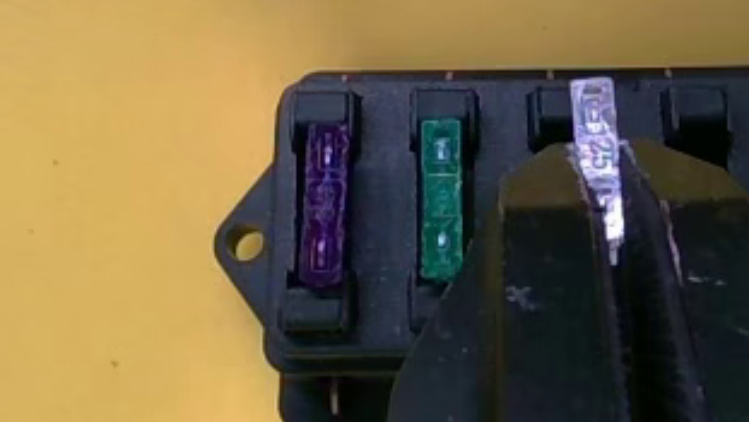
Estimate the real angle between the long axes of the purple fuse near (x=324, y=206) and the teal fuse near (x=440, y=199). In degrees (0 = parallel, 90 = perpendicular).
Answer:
6°
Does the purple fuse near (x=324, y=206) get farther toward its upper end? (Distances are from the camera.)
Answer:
yes
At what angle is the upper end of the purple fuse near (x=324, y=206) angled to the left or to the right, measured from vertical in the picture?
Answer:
right by 4°
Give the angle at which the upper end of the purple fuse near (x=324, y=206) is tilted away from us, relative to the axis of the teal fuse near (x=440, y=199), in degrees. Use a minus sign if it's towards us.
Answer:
6
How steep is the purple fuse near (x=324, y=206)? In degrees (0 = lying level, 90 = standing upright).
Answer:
3°
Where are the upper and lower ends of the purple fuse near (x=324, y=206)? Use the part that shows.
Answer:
(x=329, y=125) and (x=318, y=288)
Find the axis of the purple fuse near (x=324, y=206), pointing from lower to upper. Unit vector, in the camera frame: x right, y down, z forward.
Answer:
x=0.03, y=-0.96, z=0.26
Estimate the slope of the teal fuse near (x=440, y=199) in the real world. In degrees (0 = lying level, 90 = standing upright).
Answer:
3°
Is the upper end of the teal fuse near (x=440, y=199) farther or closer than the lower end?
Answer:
farther
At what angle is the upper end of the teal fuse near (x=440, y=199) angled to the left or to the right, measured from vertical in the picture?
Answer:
0°
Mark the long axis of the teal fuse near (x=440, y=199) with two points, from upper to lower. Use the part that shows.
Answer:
(x=440, y=119) and (x=440, y=281)
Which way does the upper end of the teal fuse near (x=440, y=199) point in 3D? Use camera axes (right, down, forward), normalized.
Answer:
x=0.01, y=-0.99, z=0.16
